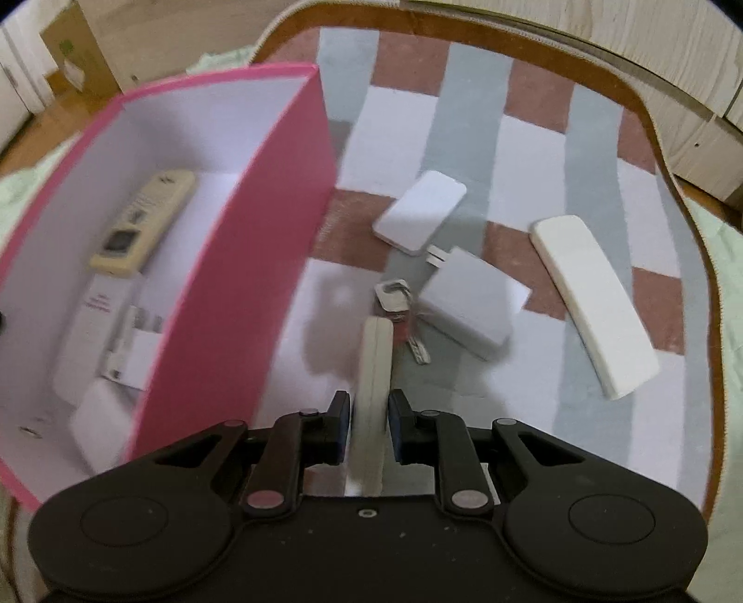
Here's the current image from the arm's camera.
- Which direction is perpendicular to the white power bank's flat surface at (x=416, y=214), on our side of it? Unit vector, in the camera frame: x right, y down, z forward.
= x=-0.02, y=-0.43, z=-0.90
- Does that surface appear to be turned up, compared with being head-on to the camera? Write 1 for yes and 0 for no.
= 1
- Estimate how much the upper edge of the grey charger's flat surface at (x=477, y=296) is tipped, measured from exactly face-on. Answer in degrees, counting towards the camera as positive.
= -24
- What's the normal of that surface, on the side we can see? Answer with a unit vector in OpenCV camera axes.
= x=-0.09, y=-0.38, z=-0.92
